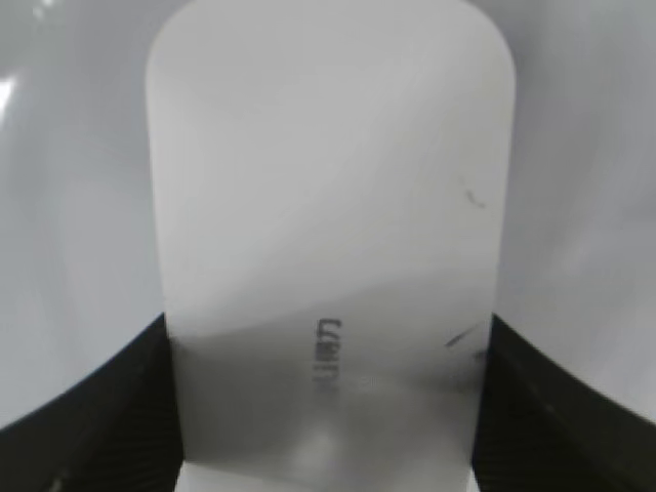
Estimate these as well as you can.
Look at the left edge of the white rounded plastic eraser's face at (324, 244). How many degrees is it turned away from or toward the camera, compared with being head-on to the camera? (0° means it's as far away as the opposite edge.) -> away from the camera by 3 degrees
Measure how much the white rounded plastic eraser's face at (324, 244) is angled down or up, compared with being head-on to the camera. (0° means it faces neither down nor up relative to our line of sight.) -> down by 16 degrees
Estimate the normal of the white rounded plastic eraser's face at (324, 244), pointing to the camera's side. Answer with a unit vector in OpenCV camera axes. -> (-0.04, 0.27, -0.96)
